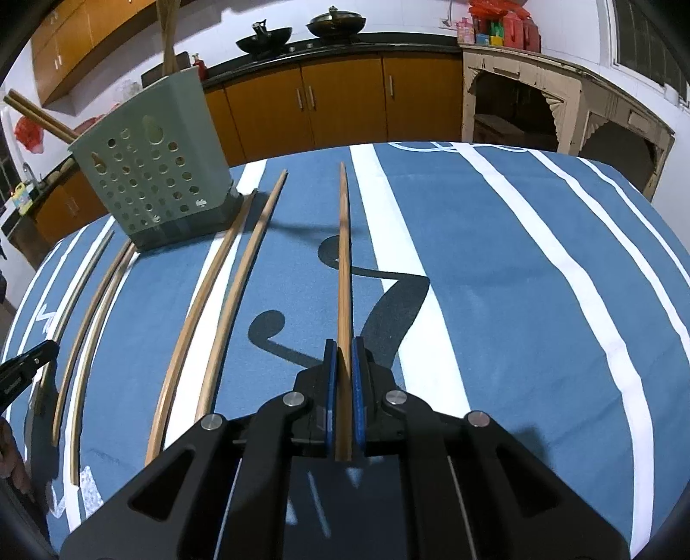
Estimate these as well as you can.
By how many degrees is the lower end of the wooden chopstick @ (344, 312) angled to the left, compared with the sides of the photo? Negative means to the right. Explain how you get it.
Ends: lower (345, 461); upper (344, 162)
Result: 0

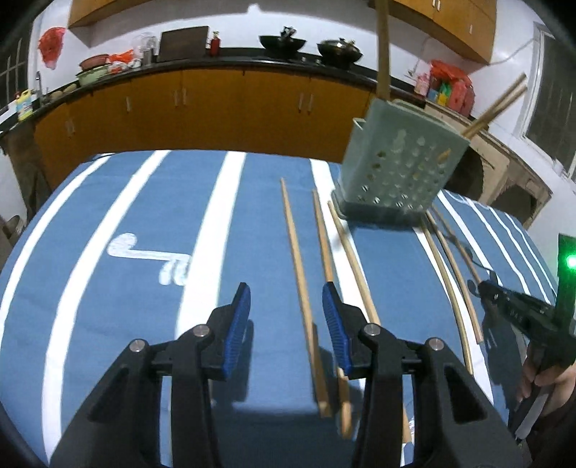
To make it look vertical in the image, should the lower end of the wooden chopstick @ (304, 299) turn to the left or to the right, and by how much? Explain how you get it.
Ends: lower (325, 417); upper (281, 178)
Result: turn it 10 deg left

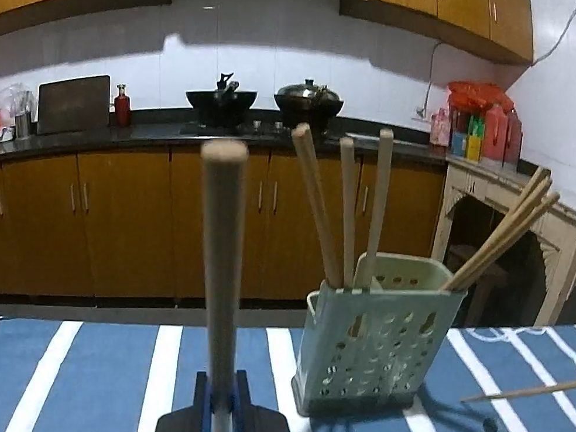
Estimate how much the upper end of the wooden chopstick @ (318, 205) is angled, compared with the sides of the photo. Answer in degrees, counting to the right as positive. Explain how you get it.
Ends: upper (297, 124); lower (334, 289)
Result: -13

